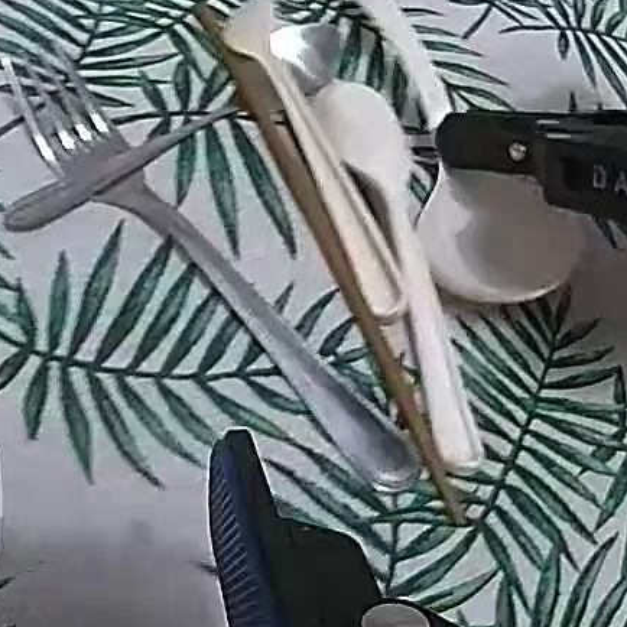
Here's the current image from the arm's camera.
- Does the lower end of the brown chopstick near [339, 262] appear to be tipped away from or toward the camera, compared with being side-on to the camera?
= Toward
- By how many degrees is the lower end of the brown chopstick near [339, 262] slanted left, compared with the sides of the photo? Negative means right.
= -26
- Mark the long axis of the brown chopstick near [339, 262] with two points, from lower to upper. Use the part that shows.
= [460, 525] and [204, 4]
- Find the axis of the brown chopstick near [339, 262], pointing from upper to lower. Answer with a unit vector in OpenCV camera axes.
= (0.39, 0.84, -0.38)
